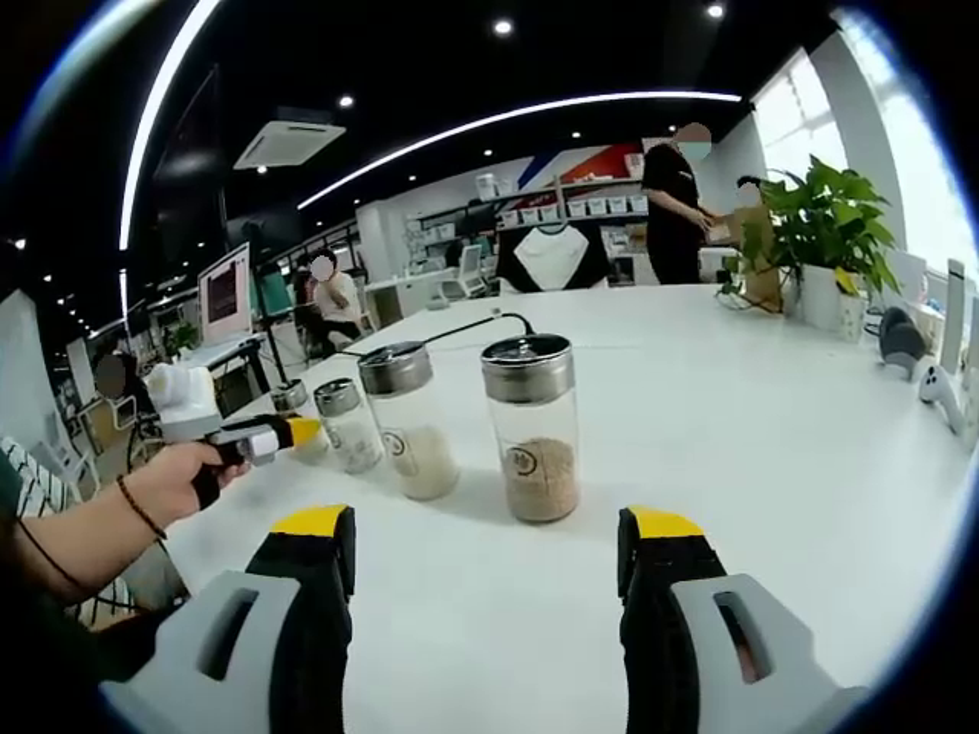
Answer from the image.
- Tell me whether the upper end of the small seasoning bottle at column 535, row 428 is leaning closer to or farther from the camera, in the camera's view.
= closer
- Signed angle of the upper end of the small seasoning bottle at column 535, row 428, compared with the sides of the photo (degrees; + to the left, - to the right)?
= 5
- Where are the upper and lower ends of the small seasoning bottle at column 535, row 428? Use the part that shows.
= column 525, row 336 and column 543, row 521
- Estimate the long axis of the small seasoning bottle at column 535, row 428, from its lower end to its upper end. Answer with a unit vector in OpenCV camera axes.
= x=-0.15, y=-0.93, z=-0.33
